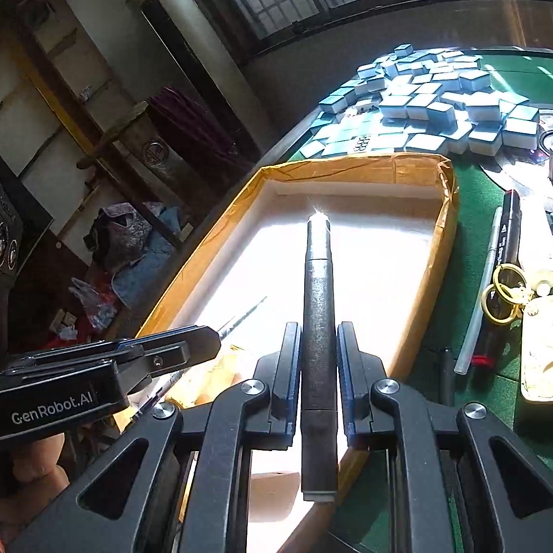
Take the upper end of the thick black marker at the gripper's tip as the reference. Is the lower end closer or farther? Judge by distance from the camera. Closer
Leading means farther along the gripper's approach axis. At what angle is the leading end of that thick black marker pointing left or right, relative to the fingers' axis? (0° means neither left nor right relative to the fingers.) 0°
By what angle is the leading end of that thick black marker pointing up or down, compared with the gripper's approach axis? Up by 32°
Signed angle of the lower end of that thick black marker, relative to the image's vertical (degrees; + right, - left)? 0
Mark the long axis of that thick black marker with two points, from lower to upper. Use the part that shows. (x=319, y=502) and (x=318, y=212)
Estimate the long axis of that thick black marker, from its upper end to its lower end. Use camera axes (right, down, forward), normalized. (-0.09, 0.78, -0.63)
